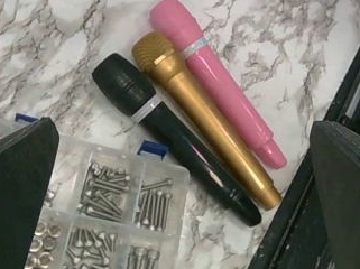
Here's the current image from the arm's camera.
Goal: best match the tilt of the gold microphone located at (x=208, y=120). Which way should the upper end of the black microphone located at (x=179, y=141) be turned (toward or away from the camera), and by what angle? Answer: turn it 3° away from the camera
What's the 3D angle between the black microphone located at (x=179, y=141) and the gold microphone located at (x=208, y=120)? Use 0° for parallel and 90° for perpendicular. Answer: 6°
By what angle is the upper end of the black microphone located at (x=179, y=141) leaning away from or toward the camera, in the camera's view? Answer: 11° toward the camera
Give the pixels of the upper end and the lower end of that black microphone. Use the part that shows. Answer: (x=101, y=62) and (x=259, y=222)
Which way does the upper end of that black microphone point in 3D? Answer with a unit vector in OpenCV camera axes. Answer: [-0.69, -0.70, -0.17]
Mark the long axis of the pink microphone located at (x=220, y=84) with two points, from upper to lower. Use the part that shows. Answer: (x=161, y=1) and (x=279, y=169)
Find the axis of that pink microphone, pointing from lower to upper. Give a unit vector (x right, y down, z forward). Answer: [-0.58, -0.81, -0.08]
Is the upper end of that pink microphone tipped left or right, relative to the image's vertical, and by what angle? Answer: 35° left
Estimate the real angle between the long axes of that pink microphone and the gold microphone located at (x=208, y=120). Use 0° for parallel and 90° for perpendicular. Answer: 4°
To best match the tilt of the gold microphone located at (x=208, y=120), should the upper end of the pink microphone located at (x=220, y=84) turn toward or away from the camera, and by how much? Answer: turn it 2° toward the camera
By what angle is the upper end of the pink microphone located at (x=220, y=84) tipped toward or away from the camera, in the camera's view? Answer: 3° toward the camera
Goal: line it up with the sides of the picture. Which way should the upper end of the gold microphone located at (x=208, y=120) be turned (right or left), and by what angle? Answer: turn it 39° right
